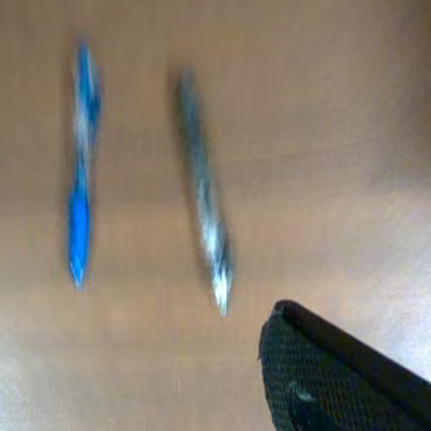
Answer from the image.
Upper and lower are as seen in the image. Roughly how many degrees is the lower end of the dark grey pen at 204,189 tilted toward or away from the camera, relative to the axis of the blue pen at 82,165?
away by 1 deg
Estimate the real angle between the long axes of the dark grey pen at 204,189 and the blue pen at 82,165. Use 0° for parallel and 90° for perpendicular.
15 deg
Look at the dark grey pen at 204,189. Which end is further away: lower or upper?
lower
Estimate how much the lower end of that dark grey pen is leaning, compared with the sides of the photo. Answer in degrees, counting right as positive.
12
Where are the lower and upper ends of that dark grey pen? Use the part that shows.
229,314 and 179,71
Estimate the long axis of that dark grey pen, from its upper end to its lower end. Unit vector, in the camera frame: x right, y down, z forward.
(0.18, 0.97, 0.19)
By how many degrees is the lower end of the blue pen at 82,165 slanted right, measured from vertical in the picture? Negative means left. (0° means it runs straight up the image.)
-3
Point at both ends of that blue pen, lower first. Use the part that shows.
75,288 and 89,43
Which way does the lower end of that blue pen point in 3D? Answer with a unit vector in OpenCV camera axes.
(-0.09, 0.98, 0.17)
